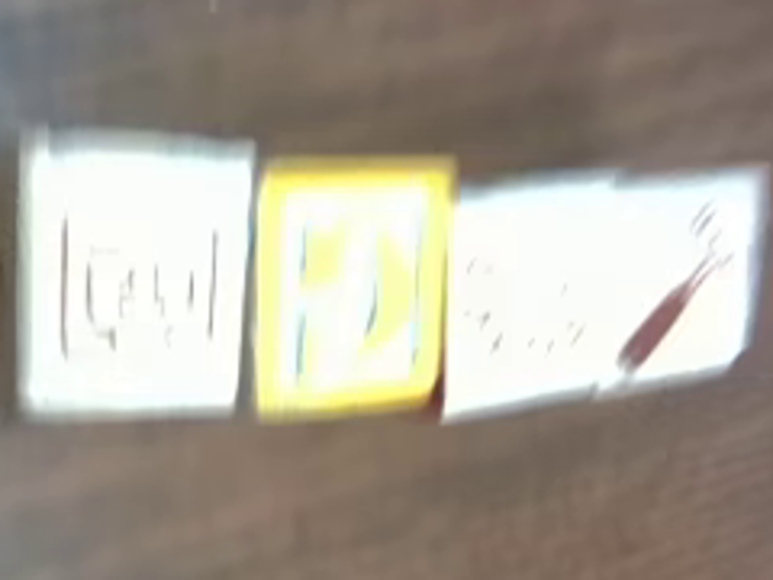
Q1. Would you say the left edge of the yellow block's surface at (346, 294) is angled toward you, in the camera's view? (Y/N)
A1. Y

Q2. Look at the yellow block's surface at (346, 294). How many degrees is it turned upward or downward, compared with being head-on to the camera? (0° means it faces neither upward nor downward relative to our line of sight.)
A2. 3 degrees down

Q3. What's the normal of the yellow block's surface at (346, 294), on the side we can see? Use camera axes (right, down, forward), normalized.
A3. x=0.63, y=0.04, z=-0.77

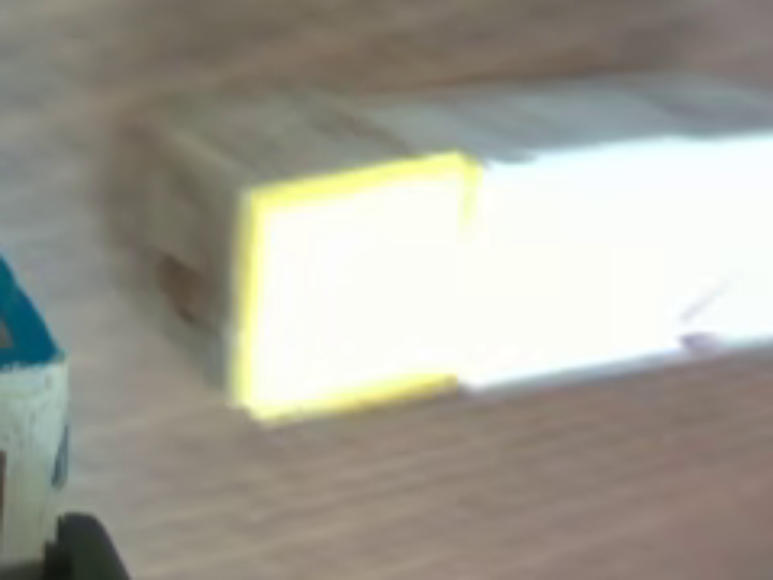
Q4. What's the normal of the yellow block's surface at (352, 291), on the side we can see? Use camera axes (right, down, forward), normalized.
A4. x=0.58, y=0.41, z=-0.70

